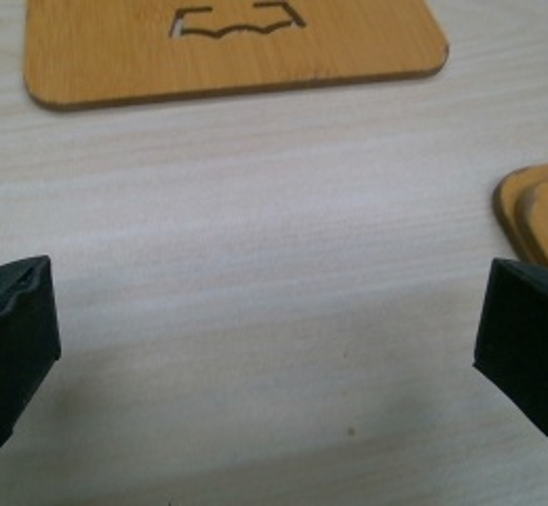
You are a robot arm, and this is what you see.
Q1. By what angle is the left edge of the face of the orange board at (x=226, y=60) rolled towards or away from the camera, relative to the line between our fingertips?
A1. 2 degrees towards the camera

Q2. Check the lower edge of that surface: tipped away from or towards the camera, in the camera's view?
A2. towards the camera

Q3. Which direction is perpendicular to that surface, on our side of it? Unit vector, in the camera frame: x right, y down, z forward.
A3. x=0.13, y=-0.46, z=-0.88

